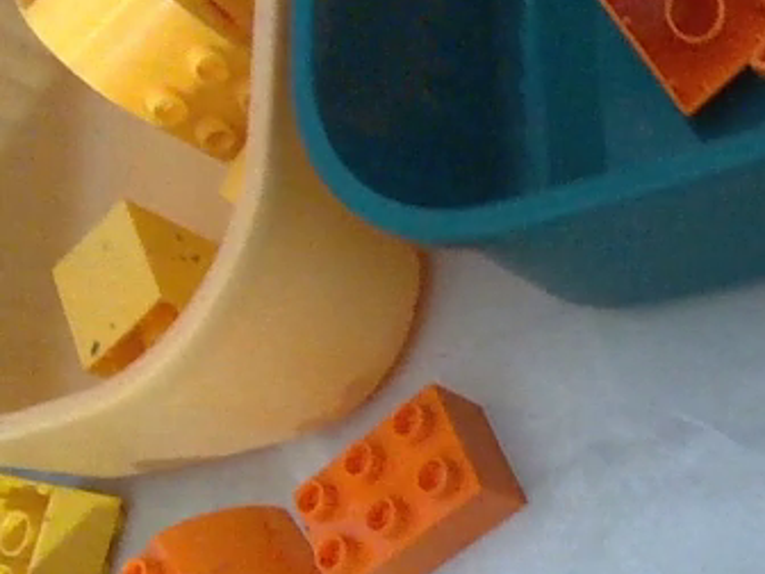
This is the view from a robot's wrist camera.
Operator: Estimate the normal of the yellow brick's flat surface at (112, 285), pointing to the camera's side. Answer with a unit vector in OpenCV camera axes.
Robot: x=-0.64, y=-0.33, z=-0.70
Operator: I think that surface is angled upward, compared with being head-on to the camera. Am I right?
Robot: Yes.
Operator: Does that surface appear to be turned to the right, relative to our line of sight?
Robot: No.
